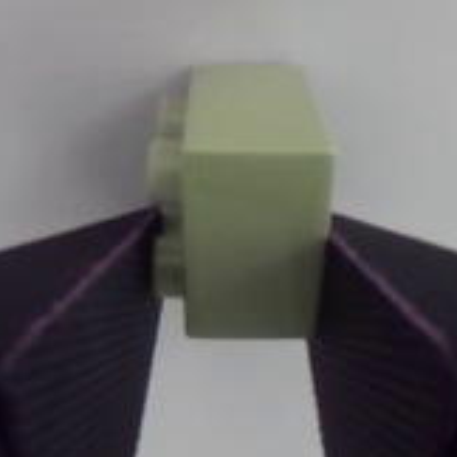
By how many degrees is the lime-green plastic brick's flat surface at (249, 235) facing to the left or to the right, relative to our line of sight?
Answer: To the right by 2 deg
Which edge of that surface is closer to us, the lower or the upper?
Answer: The upper edge
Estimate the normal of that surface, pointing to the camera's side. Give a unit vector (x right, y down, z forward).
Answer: x=0.00, y=0.55, z=-0.84
